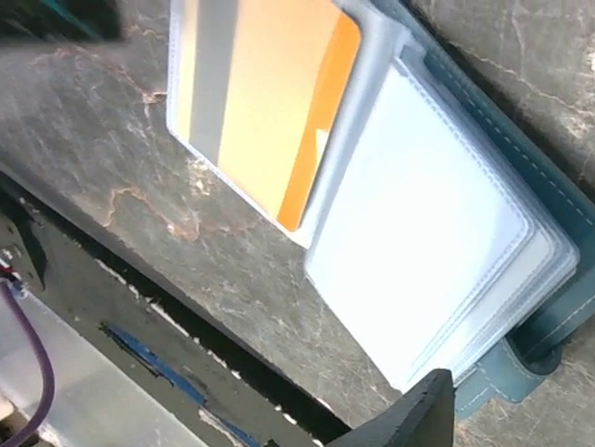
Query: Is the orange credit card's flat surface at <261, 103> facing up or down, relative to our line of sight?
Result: down
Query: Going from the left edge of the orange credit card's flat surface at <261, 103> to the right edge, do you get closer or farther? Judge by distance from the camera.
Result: closer
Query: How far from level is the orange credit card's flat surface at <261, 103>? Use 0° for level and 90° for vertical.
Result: 2°
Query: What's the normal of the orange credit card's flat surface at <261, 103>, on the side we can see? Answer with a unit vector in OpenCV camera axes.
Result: x=-0.76, y=0.37, z=-0.53
